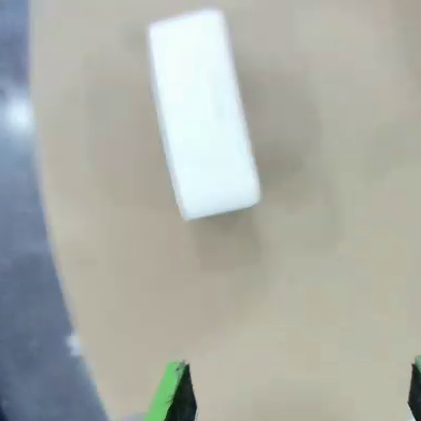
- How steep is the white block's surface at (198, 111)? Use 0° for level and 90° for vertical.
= 3°
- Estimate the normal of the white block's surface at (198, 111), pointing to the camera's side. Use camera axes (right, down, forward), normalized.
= [0.00, -0.04, -1.00]
